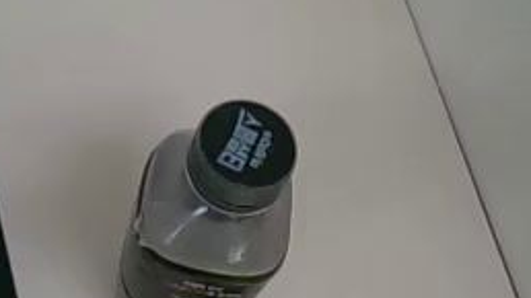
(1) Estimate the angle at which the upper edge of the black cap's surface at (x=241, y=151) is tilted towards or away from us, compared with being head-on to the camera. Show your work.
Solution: Normal (right, down, forward): [0.28, -0.53, -0.80]
Result: Away from us by 33 degrees
